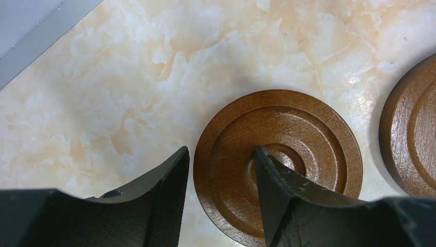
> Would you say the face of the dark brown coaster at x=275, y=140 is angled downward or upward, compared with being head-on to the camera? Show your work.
Normal (right, down, forward): [-0.11, 0.10, -0.99]
Result: Downward
